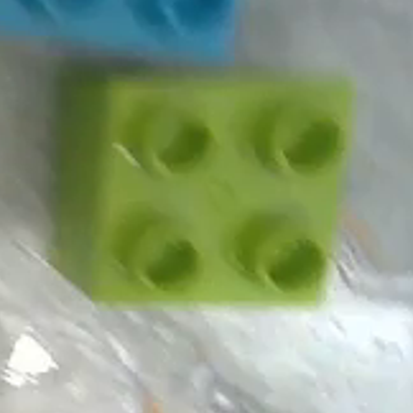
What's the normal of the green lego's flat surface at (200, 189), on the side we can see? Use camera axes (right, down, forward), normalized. [0.35, 0.19, -0.92]
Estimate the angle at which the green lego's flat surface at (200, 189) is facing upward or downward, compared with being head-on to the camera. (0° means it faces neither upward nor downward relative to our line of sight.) 11 deg downward
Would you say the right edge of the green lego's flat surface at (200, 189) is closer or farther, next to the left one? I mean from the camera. Farther
